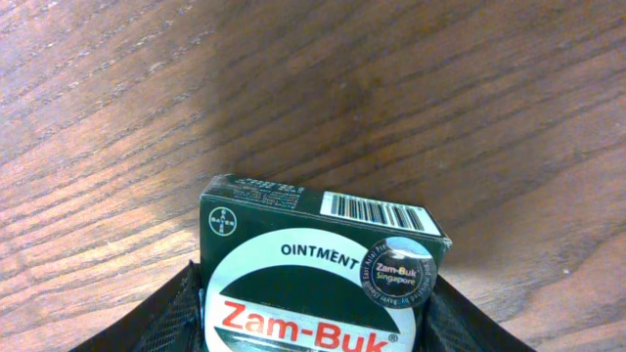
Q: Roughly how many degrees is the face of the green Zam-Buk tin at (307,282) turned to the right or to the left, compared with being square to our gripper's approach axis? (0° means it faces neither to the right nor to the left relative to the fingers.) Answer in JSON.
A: {"direction": "left", "degrees": 7}
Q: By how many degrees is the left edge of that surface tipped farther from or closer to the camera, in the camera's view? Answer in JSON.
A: {"direction": "farther", "degrees": 8}
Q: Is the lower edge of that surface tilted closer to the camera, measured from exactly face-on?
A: No
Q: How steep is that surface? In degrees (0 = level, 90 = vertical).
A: 6°
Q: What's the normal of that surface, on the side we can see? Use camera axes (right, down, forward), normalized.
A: [-0.11, 0.15, -0.98]
